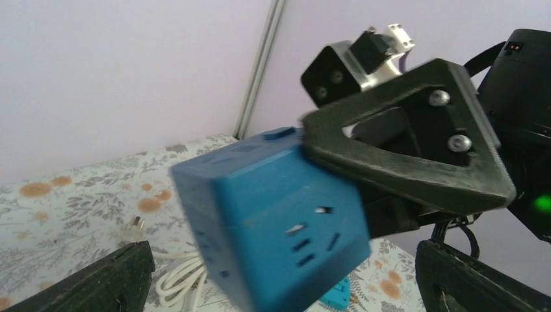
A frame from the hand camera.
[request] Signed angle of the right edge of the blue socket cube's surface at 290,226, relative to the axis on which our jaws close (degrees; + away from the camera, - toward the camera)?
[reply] 33
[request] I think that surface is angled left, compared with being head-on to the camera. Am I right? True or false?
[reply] False.
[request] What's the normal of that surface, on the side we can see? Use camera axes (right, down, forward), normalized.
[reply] x=0.53, y=0.05, z=-0.85
